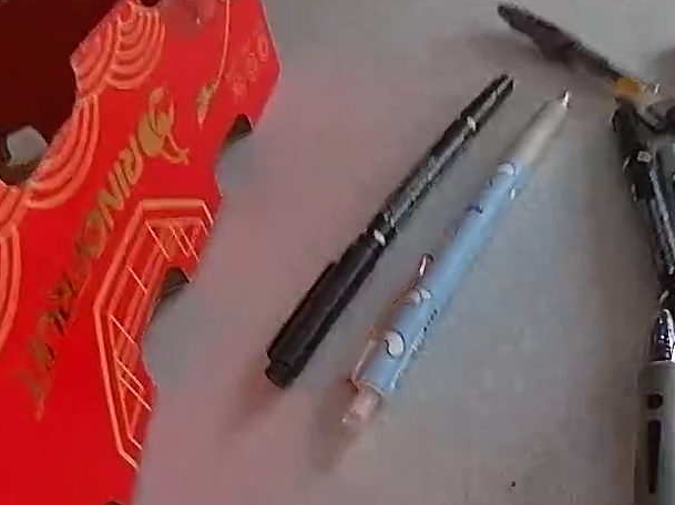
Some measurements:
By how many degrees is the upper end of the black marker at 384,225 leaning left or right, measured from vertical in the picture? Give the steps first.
Ends: upper 512,79; lower 270,381
Result: right by 39 degrees

